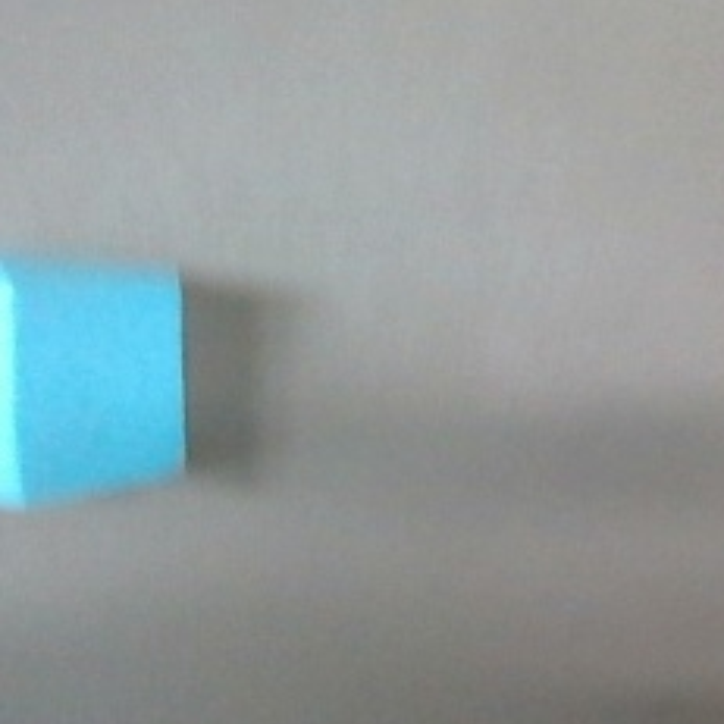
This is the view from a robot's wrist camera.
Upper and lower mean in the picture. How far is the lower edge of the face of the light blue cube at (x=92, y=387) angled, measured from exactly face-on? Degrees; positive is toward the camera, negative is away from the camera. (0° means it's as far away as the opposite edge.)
-7
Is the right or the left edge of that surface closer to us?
The left edge.
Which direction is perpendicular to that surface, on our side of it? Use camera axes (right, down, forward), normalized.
[0.91, 0.07, -0.41]
